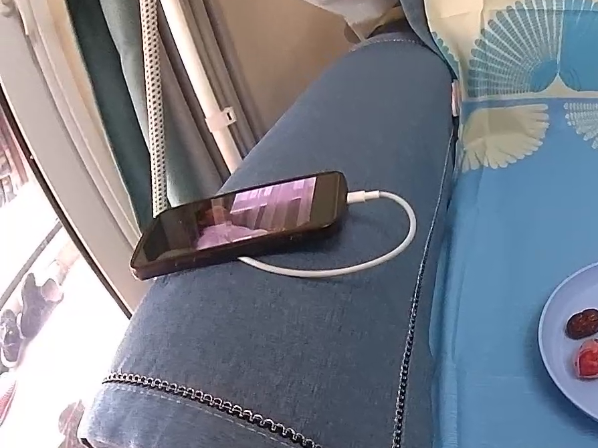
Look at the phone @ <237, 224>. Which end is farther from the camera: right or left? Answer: The left end.
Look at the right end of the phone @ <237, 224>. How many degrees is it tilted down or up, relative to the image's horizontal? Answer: Up by 16°.
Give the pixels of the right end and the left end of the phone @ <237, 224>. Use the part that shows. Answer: <348, 197> and <129, 258>
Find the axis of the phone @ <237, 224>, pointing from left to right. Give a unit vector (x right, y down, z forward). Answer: (0.97, -0.21, -0.14)
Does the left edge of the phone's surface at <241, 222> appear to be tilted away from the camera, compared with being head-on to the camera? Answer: Yes.
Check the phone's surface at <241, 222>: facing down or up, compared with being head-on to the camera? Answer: Up.
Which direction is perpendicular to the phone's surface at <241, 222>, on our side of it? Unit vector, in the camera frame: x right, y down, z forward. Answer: (-0.25, -0.81, -0.53)
